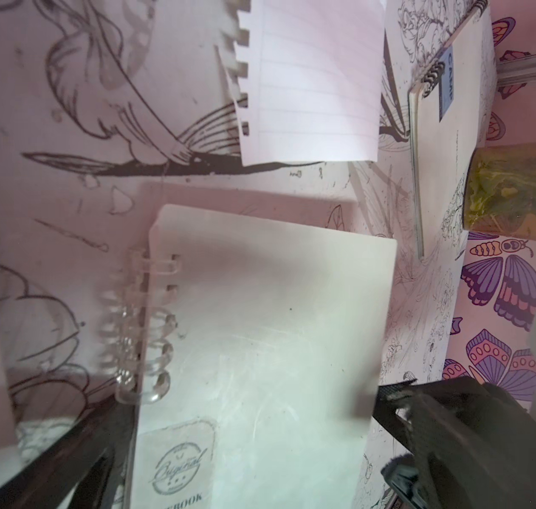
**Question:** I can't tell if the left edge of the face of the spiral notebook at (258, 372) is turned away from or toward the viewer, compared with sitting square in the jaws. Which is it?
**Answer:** toward

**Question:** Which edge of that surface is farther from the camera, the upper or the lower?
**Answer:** lower

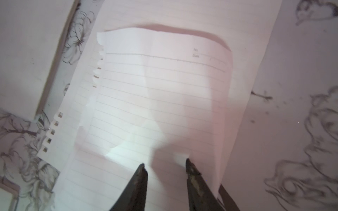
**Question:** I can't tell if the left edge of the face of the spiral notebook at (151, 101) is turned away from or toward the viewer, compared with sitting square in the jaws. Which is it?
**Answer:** away

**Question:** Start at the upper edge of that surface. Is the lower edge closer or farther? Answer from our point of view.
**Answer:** closer

